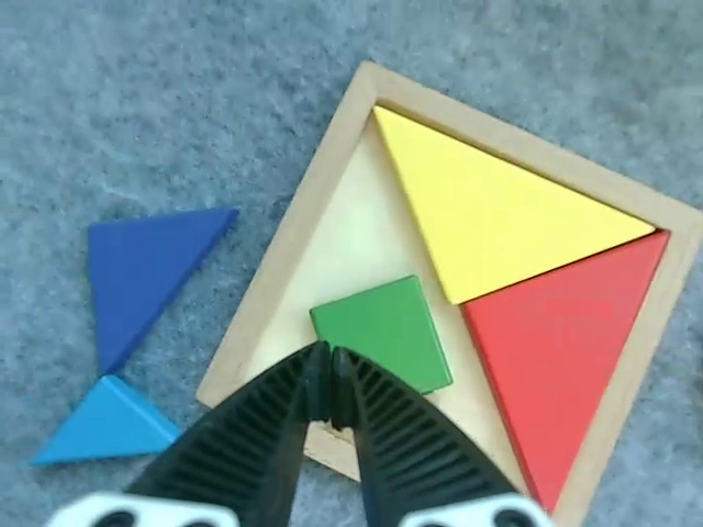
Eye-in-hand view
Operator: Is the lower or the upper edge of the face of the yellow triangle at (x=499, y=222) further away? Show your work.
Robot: Normal (right, down, forward): x=-0.01, y=-0.13, z=-0.99
Result: Upper
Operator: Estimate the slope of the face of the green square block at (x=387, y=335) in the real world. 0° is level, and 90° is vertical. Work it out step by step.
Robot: Normal (right, down, forward): x=-0.06, y=-0.09, z=-0.99
Up: x=-0.03, y=-0.10, z=-0.99
Result: 2 degrees
